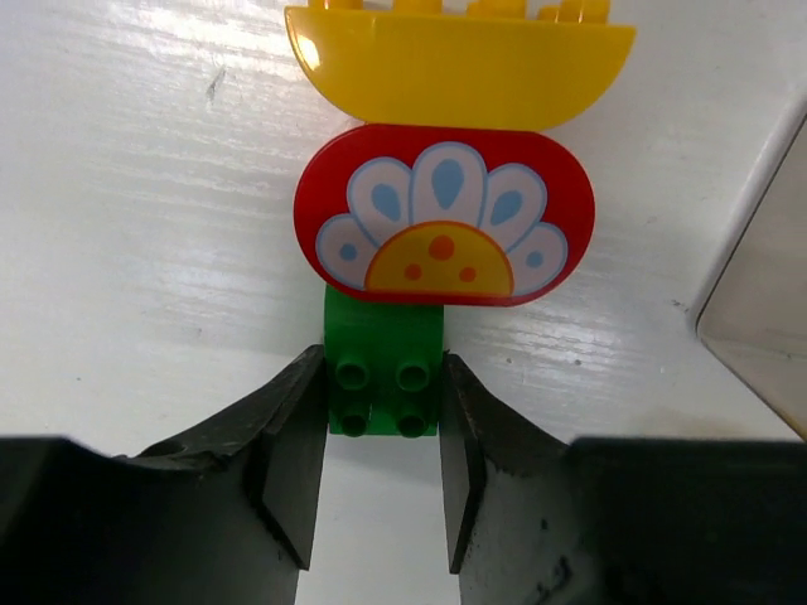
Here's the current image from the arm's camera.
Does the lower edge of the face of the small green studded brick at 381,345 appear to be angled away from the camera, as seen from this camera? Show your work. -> Normal (right, down, forward): x=-0.07, y=0.30, z=-0.95
Result: Yes
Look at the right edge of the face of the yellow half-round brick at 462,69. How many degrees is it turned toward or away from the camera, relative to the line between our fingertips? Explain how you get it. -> Normal (right, down, forward): x=0.02, y=0.42, z=-0.91
Line between the fingertips: x=1.00, y=0.01, z=-0.01
Result: Away from the camera by 2°
